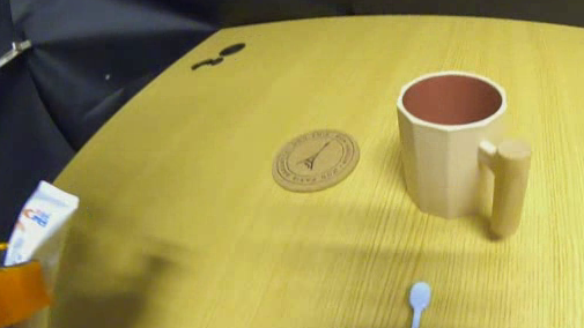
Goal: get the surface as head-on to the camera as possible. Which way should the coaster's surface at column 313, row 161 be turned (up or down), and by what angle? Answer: Turn it down by 48°.
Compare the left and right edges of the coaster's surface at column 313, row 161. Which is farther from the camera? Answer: Left.
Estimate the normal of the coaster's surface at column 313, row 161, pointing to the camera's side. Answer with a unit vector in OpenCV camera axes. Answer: [-0.31, -0.71, -0.63]
